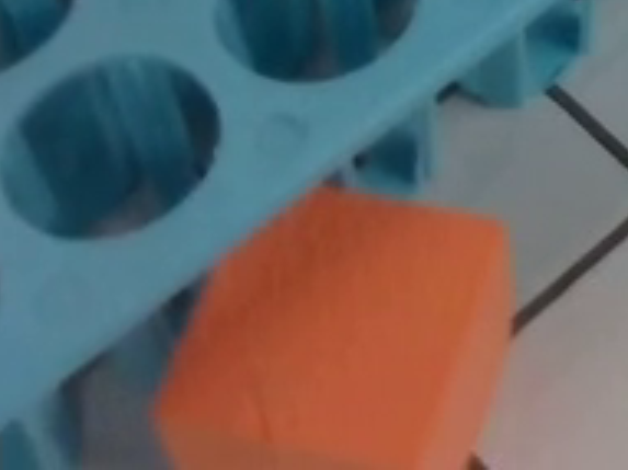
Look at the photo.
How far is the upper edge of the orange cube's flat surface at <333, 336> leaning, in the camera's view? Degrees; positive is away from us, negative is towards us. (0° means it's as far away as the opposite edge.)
25

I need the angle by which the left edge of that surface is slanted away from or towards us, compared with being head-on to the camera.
away by 8°

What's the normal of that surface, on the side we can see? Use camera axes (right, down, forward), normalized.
(-0.12, -0.46, -0.88)

